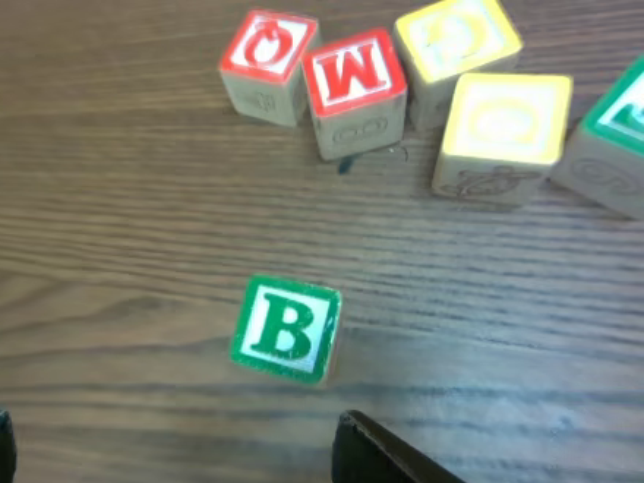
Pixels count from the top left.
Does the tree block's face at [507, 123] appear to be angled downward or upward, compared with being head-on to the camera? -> Up
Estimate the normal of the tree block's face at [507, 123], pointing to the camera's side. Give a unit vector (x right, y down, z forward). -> x=-0.09, y=-0.31, z=-0.95
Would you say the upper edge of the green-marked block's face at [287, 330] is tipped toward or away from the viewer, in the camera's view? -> Away
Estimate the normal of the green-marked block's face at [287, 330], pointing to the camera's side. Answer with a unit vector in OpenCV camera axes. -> x=-0.07, y=-0.34, z=-0.94
